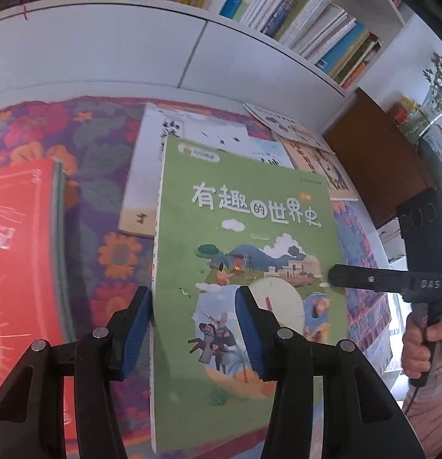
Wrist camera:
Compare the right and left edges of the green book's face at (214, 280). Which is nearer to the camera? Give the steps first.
Normal (right, down, forward): (0.41, -0.37, -0.83)
Result: the left edge
